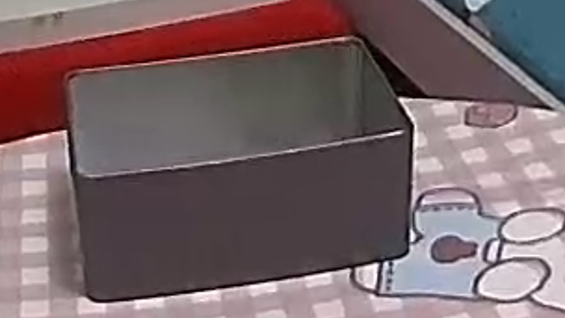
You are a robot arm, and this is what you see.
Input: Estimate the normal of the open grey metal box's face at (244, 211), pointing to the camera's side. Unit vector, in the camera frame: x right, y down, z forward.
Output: x=0.21, y=0.51, z=-0.83
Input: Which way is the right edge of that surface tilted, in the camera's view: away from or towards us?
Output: away
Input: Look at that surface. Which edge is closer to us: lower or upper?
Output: upper
